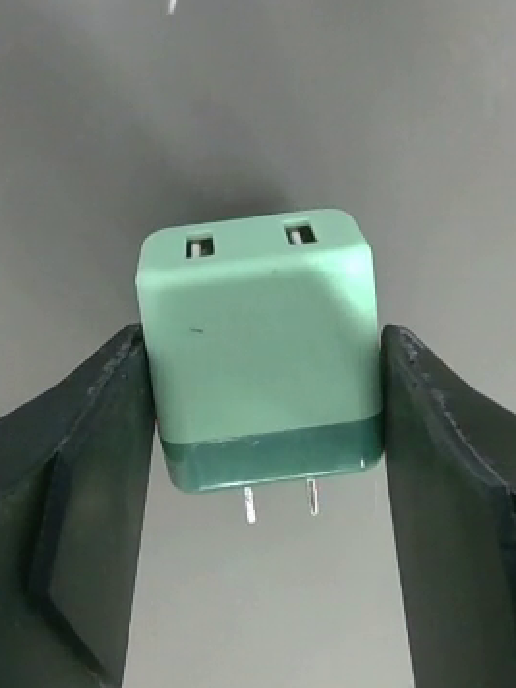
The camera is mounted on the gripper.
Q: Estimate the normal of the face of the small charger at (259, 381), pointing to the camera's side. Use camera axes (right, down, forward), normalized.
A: (0.03, 0.38, -0.92)
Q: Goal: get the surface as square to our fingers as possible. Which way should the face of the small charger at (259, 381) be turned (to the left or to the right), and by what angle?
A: Turn it to the left by 4°
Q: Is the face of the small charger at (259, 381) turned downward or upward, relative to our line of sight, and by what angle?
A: Downward by 25°
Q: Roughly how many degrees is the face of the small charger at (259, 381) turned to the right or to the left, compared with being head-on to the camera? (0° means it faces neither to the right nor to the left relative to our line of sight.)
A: To the right by 2°
